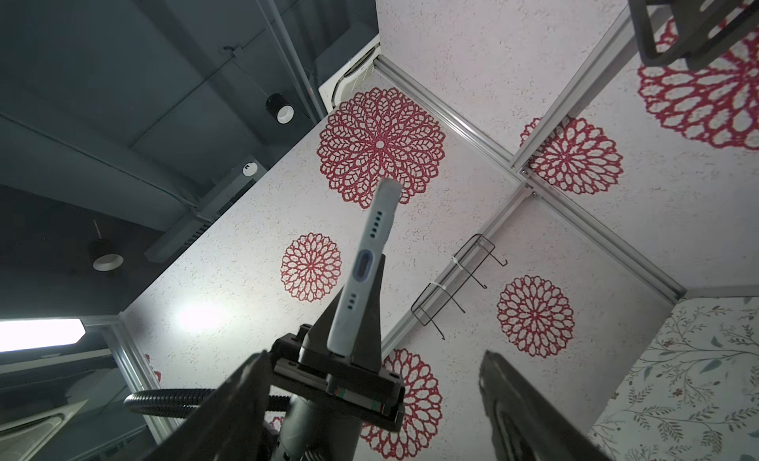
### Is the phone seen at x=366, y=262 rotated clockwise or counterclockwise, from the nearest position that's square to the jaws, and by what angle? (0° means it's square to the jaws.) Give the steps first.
Ends: upper x=392, y=179; lower x=337, y=354
Axis, lower to upper (right, down, forward): x=0.31, y=-0.95, z=-0.01
Fingers: x=-0.02, y=-0.49, z=0.87
Result: 21 deg CW

